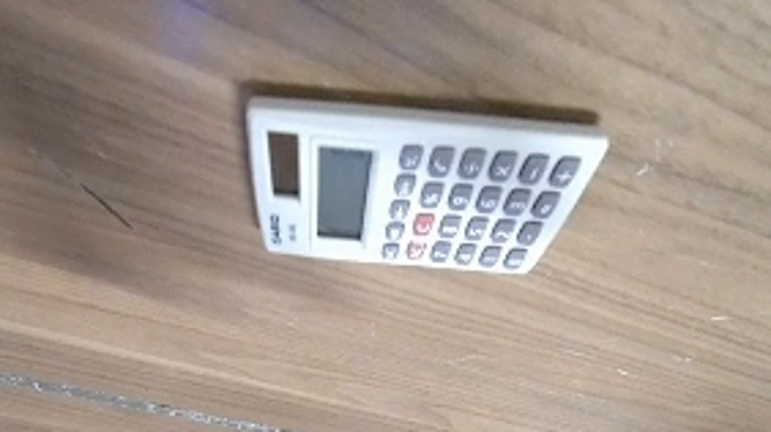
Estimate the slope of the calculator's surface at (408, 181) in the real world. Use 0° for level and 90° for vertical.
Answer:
4°
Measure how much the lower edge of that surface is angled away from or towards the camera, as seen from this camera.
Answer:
Away from the camera by 50°
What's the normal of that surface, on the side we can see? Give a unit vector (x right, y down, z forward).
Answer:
x=-0.03, y=0.79, z=-0.61
